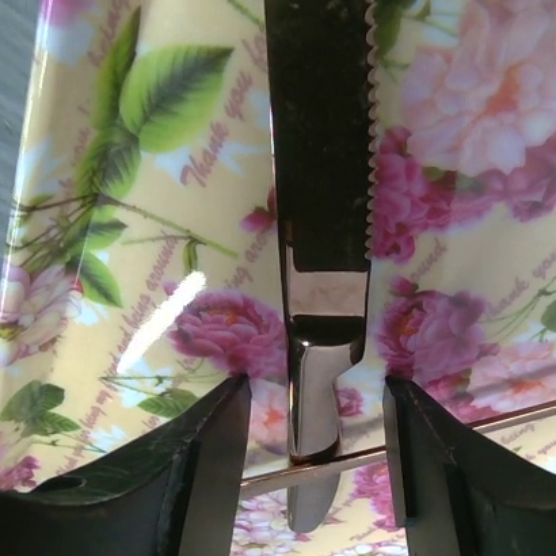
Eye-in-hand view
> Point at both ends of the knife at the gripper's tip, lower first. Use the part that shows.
[317, 462] and [328, 0]
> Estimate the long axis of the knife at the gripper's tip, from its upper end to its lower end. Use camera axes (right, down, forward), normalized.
(0.03, 0.81, 0.58)
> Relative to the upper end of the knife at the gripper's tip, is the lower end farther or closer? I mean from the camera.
farther
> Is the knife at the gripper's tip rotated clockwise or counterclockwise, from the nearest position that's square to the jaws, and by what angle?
CW by 1 deg
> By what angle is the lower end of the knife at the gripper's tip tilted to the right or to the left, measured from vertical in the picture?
left by 1 deg
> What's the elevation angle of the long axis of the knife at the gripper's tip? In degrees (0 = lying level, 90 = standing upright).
5 deg
